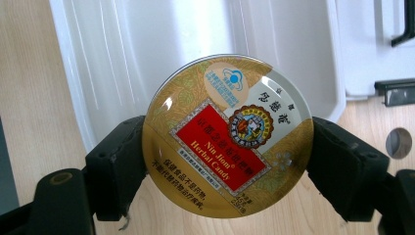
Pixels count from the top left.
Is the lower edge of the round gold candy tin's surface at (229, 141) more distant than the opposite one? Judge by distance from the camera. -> yep
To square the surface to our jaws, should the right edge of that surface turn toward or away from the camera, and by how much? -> turn it toward the camera by 1 degree
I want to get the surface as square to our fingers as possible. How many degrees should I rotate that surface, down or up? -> turn it down by 5 degrees
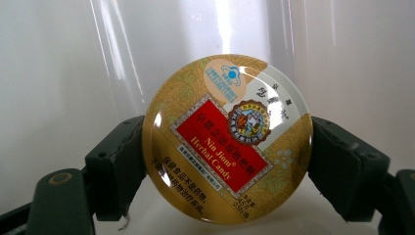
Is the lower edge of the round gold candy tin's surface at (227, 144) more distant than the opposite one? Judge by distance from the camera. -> yep
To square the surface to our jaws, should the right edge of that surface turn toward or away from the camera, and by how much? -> turn it toward the camera by 1 degree
